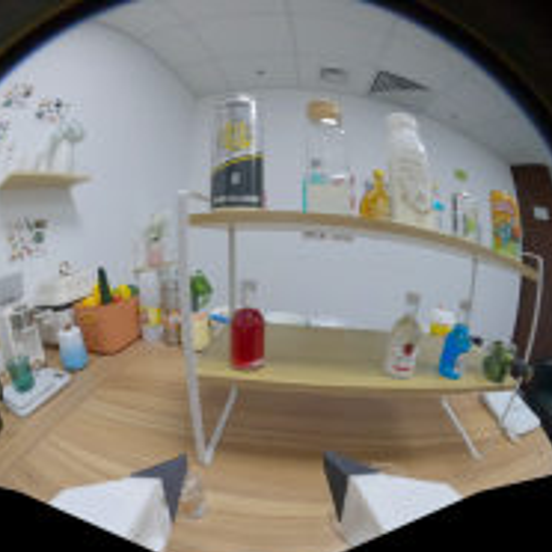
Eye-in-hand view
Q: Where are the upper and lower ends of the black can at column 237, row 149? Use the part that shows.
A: column 237, row 96 and column 237, row 206
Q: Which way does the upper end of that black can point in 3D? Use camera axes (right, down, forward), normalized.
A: [0.02, -0.99, -0.15]
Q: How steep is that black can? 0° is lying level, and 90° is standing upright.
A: 89°
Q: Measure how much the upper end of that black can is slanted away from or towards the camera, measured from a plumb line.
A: towards by 1°
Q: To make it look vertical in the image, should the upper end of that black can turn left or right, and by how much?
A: 0°
